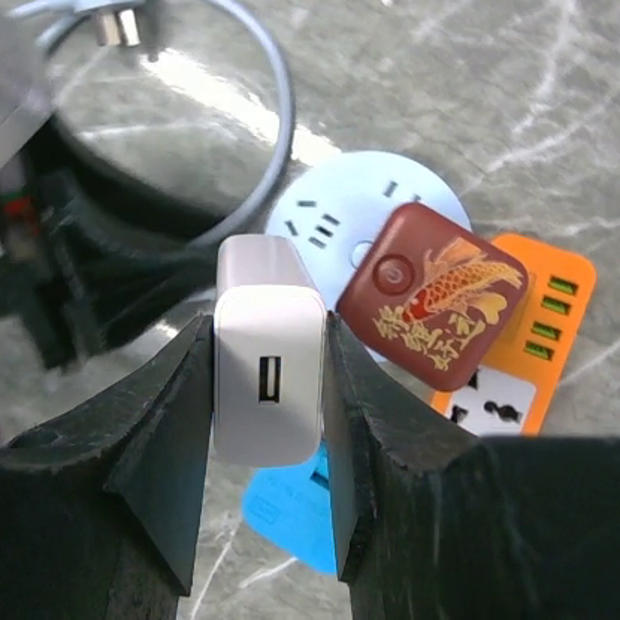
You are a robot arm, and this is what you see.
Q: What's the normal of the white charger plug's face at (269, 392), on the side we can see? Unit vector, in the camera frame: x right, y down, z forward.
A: (0.11, 0.31, -0.94)
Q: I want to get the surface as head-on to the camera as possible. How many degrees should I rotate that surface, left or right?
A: turn it left by 3°
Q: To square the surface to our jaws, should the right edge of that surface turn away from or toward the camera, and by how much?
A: turn it toward the camera by 5°
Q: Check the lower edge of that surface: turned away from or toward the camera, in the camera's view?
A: away
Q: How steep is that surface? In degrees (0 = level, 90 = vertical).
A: 19°
